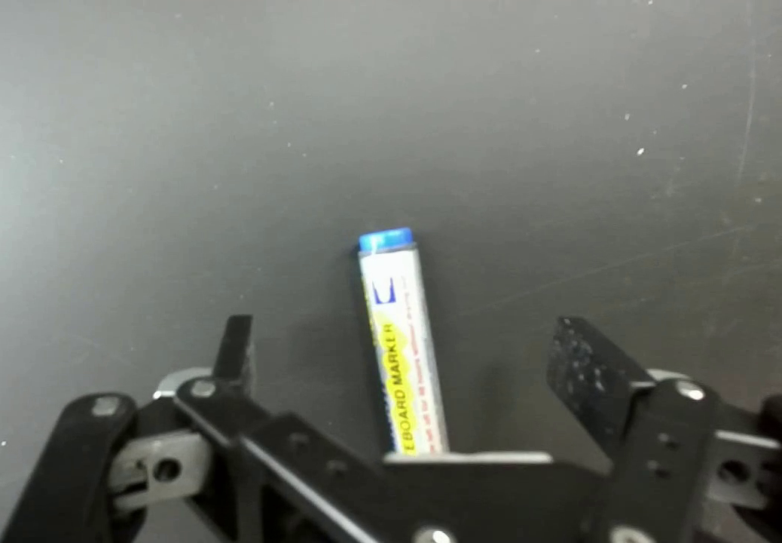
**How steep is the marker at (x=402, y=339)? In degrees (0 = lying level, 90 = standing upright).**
0°

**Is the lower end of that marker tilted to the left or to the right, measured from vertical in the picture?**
right

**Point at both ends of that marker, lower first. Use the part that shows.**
(x=424, y=454) and (x=382, y=231)

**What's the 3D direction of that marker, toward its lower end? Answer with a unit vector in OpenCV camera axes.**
(0.18, 0.98, 0.07)

